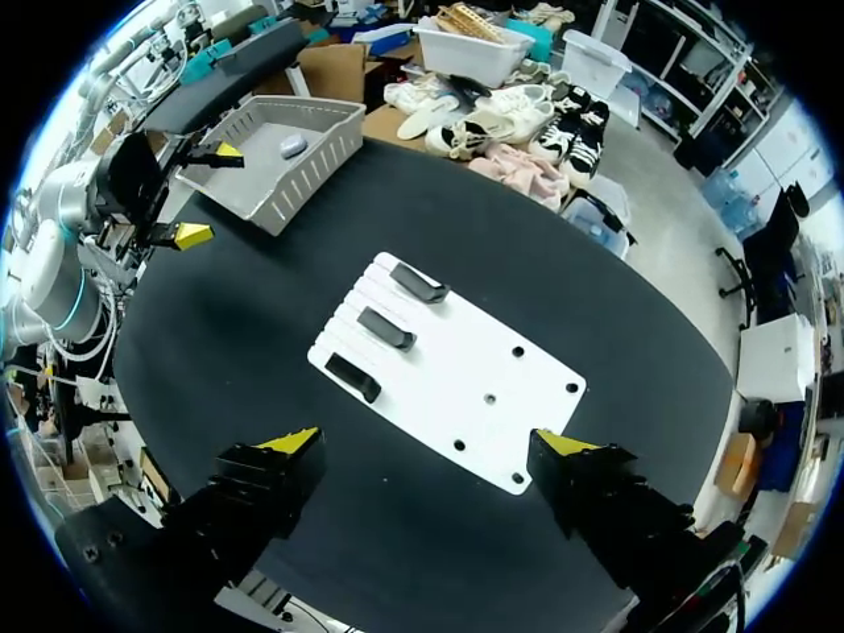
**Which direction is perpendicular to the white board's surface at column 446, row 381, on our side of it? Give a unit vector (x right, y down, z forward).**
x=-0.04, y=-0.25, z=-0.97

